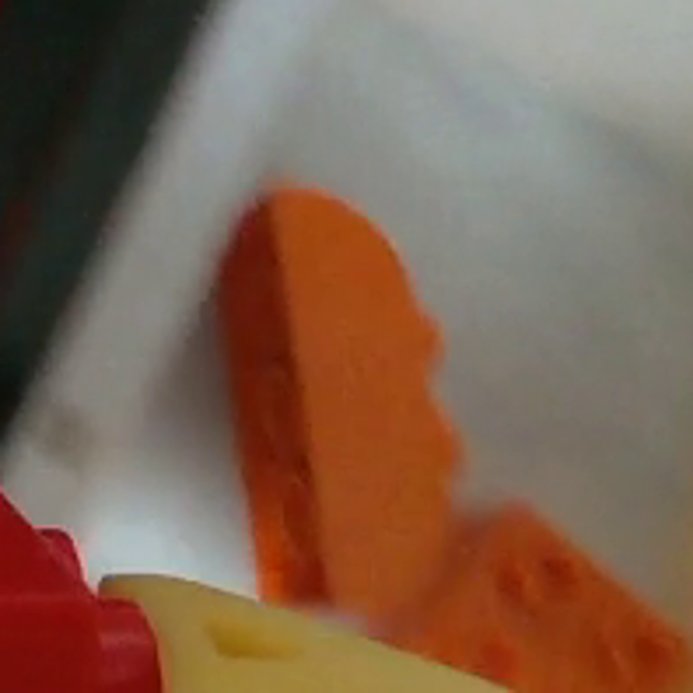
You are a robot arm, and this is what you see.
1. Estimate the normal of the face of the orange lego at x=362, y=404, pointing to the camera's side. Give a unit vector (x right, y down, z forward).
x=0.35, y=-0.14, z=-0.93
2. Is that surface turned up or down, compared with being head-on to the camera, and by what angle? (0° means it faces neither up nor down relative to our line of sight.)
up by 6°
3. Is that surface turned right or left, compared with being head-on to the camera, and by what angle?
right by 21°
